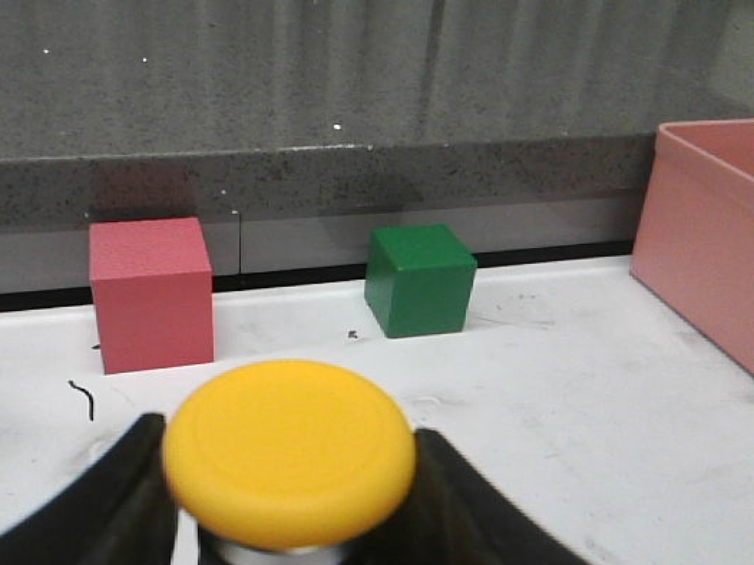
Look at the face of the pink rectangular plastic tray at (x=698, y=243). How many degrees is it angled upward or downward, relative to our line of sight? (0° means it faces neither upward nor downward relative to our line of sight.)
11 degrees down.
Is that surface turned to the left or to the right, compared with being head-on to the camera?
Left.
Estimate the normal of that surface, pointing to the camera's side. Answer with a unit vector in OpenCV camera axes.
(-0.94, 0.15, -0.29)
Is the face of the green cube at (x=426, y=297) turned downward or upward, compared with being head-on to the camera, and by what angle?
34 degrees down.
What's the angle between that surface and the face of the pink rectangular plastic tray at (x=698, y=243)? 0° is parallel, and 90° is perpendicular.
86 degrees.
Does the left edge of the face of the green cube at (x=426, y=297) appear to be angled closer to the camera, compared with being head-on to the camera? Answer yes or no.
Yes.
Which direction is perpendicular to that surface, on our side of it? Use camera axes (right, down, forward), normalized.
(0.27, 0.51, -0.82)
